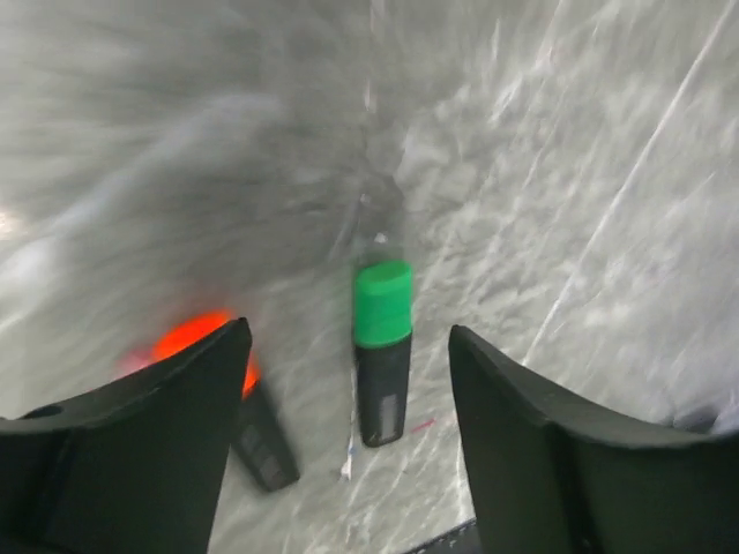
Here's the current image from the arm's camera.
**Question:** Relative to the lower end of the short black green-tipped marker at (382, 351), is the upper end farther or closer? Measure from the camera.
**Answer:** Closer

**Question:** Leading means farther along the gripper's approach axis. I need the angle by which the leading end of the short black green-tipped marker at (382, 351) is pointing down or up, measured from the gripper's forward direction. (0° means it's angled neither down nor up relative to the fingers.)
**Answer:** 73° up

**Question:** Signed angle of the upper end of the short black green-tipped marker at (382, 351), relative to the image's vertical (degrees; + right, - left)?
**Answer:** 0

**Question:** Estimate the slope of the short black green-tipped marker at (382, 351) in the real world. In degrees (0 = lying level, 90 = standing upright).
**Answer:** 2°

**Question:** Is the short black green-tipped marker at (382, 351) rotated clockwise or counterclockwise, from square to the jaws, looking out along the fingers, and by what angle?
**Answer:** 1° counterclockwise

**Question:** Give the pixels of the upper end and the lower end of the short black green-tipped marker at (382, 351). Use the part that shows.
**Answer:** (383, 261) and (382, 447)

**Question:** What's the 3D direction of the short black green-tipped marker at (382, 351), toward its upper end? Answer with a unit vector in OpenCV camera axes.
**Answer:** (-0.01, -0.84, -0.54)

